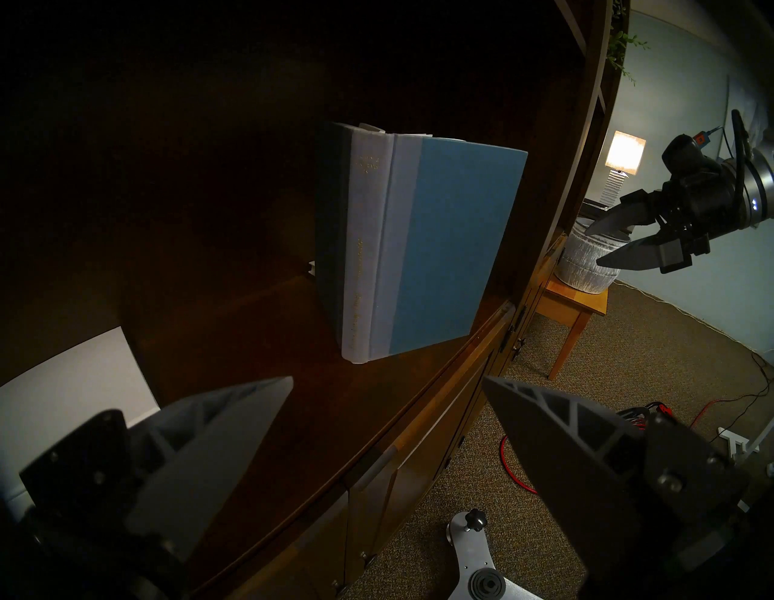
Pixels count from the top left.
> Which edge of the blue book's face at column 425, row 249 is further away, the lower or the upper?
the lower edge
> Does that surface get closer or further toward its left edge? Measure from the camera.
closer
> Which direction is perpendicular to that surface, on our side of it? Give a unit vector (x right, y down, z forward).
(0.43, 0.55, -0.72)
